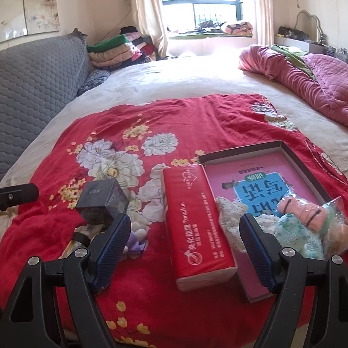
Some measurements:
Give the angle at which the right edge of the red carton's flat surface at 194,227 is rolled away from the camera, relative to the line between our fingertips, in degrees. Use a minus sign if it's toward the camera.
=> -2
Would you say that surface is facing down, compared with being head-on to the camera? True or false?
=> false
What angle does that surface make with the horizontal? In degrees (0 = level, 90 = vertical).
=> 4°
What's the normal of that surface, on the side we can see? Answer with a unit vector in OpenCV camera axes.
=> x=-0.08, y=-0.70, z=-0.71
